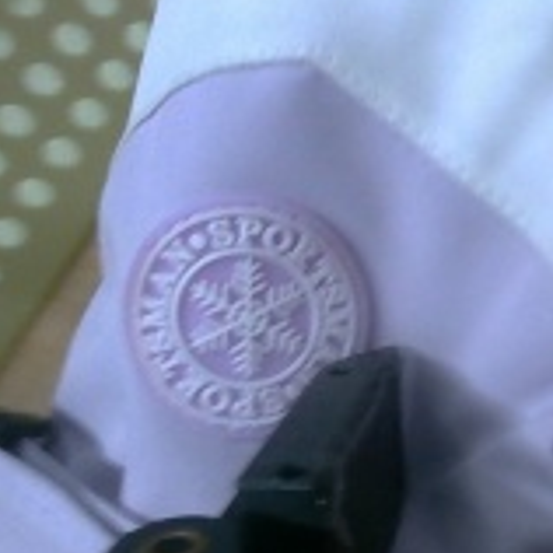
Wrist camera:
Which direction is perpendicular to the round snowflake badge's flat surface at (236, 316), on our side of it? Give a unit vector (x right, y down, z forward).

[-0.35, -0.04, -0.94]

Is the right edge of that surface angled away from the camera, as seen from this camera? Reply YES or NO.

NO

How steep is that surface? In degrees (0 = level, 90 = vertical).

37 degrees.

